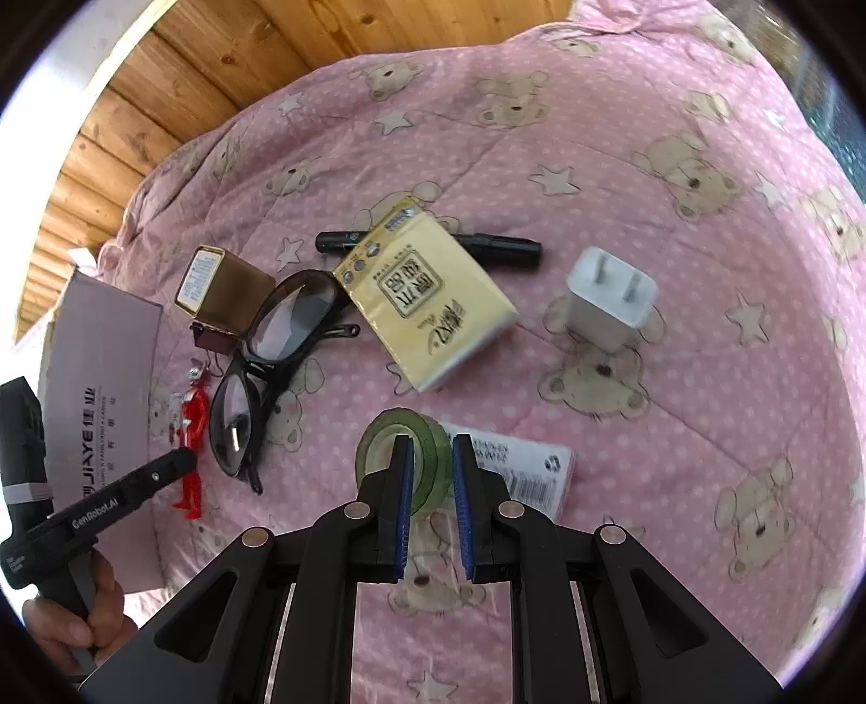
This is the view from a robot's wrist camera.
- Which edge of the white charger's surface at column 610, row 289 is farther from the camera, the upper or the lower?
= upper
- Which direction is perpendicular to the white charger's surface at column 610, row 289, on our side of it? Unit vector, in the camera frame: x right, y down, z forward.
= x=-0.36, y=-0.18, z=-0.92
